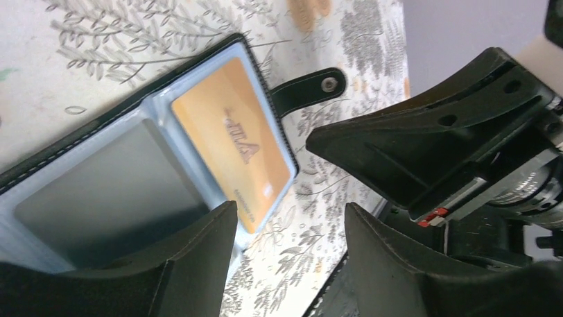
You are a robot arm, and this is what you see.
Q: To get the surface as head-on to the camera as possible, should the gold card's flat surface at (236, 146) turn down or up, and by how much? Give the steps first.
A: Normal (right, down, forward): (0.83, -0.02, -0.56)
Result: Turn it down by 4 degrees
